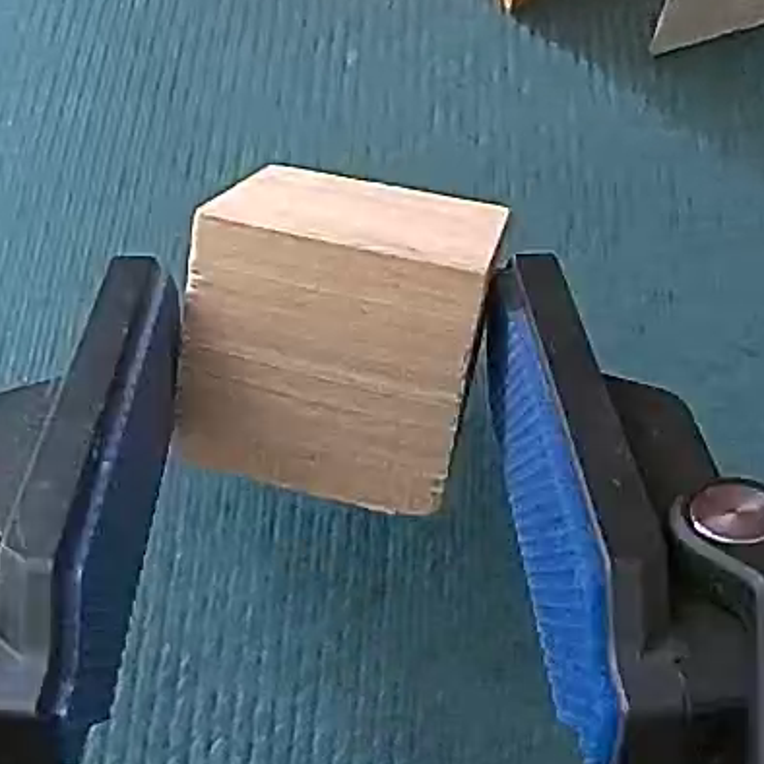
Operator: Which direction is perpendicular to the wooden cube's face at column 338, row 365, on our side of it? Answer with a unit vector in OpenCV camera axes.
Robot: [-0.18, 0.44, -0.88]
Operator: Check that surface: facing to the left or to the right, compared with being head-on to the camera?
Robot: Left
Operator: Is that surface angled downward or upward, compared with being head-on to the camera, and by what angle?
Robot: Down by 26 degrees
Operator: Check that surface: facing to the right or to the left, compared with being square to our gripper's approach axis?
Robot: Left
